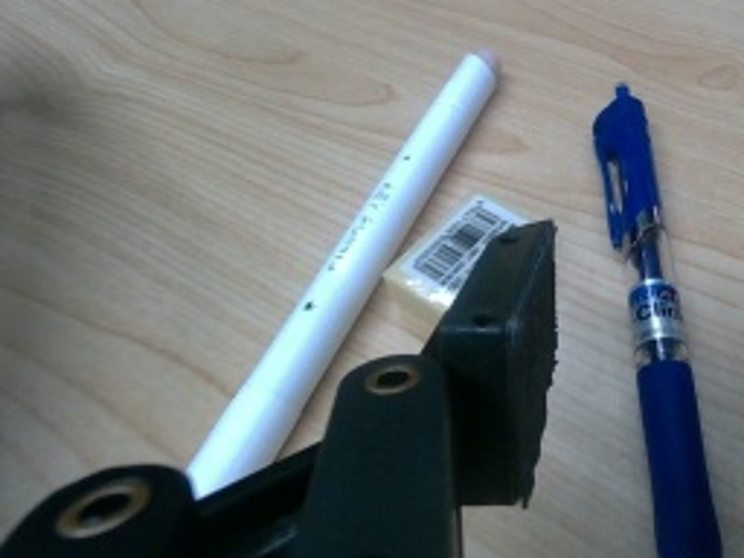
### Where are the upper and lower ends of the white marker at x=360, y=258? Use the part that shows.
x=490, y=52 and x=209, y=499

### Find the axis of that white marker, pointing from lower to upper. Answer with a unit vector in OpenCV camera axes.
[0.44, -0.79, 0.42]

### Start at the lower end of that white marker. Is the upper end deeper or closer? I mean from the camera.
Deeper

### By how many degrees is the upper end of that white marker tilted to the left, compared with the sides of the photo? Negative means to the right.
-32

